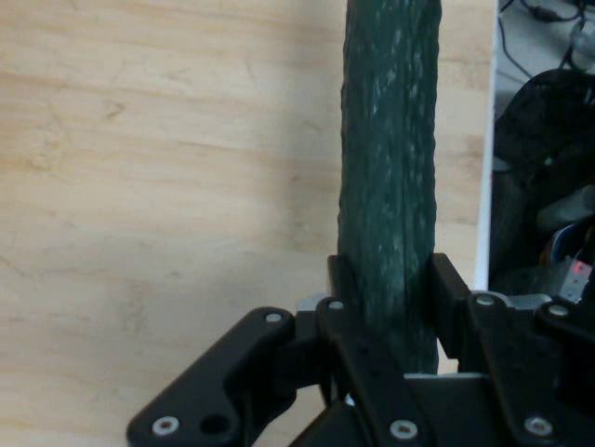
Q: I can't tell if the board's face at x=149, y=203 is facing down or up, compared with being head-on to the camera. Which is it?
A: up
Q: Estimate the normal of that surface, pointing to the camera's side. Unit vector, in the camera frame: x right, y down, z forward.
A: x=0.03, y=-0.20, z=-0.98
